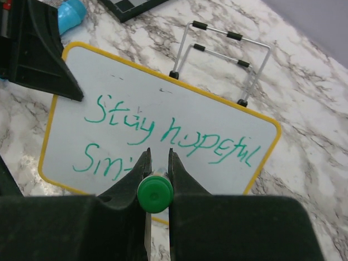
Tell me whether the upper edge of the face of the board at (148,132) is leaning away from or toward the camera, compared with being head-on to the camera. Toward the camera.
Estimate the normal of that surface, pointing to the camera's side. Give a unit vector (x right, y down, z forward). [-0.02, 0.32, -0.95]
